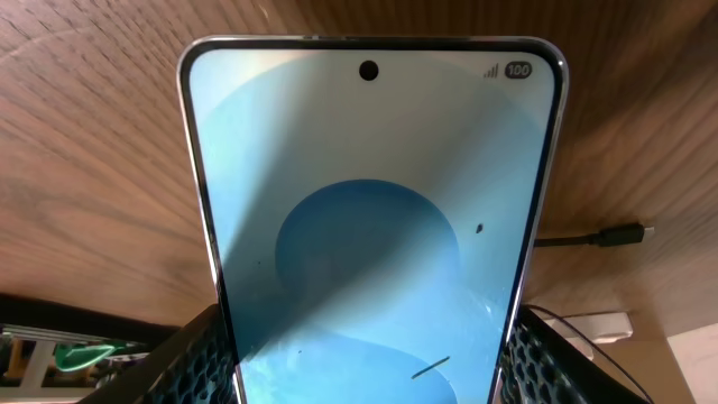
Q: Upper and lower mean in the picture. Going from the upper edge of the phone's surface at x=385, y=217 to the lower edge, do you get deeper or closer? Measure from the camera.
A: Deeper.
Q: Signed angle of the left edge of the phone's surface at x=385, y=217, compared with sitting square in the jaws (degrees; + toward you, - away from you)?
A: -2
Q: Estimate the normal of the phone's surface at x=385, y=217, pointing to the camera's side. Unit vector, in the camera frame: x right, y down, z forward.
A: (-0.04, 0.42, -0.91)
